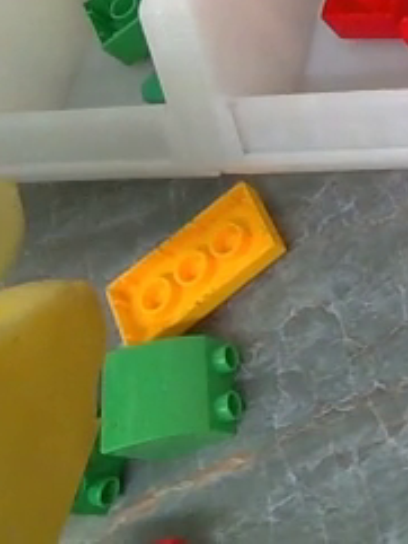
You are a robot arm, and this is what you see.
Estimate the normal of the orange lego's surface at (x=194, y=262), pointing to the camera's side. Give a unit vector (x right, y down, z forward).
x=-0.56, y=-0.19, z=-0.80

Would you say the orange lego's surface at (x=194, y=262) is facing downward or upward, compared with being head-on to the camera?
Up

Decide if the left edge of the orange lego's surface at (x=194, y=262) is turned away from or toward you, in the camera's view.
Away

